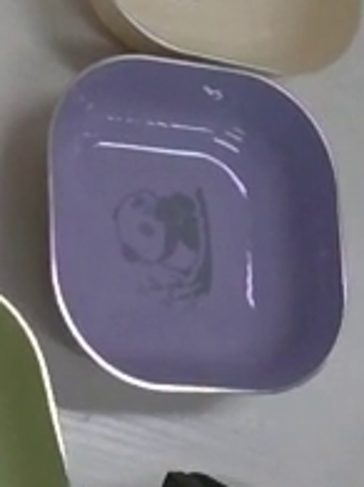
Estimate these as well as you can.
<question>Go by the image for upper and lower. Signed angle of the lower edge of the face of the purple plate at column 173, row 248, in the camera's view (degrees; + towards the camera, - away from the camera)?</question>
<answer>17</answer>
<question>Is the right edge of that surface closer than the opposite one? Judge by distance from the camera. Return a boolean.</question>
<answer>False</answer>
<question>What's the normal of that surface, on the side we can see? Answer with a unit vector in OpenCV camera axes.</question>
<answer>(0.54, -0.26, -0.80)</answer>
